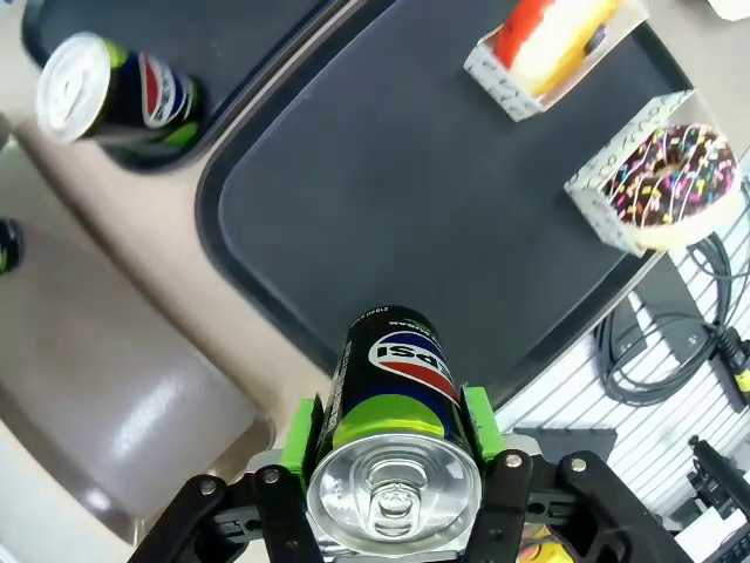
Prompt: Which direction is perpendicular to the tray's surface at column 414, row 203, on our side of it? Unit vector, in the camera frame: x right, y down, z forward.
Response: (-0.04, 0.25, -0.97)

